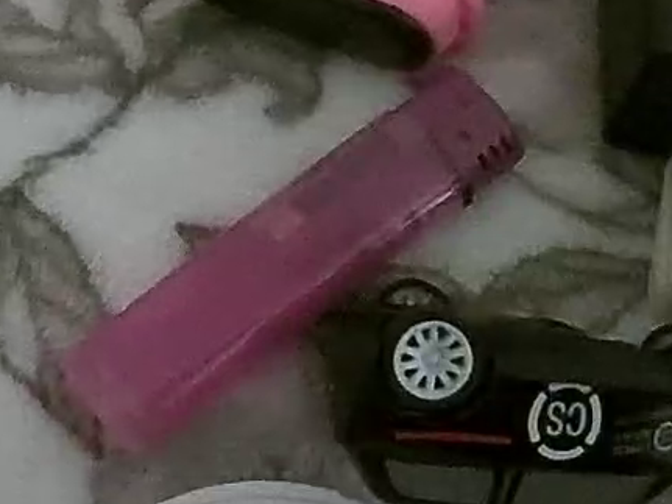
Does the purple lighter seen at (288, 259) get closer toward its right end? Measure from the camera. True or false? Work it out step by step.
Ends: right (492, 98); left (87, 425)
Axis, left to right (right, down, forward): (0.75, -0.61, 0.24)
Result: False.
